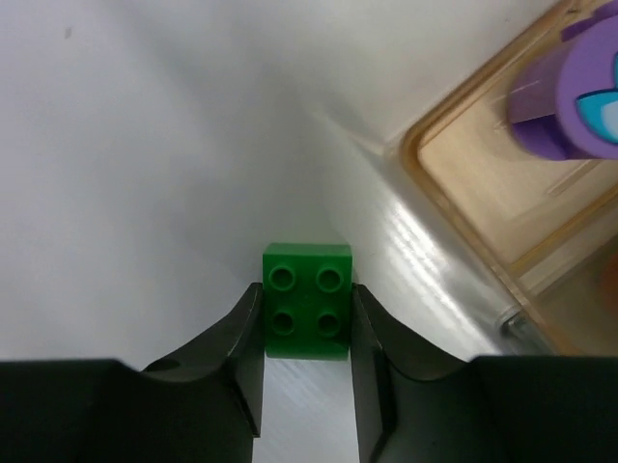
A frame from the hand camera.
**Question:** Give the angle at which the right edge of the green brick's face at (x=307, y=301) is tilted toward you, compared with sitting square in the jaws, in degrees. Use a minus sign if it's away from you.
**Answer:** 2

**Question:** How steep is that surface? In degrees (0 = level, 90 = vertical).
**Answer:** 4 degrees

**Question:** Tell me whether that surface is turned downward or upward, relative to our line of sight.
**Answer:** downward

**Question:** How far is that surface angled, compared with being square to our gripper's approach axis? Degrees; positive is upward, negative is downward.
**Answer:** 43

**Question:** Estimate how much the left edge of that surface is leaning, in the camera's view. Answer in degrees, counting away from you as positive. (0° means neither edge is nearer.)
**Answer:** 3

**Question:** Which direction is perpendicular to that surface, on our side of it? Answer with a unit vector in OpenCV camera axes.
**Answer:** [-0.05, 0.10, -0.99]

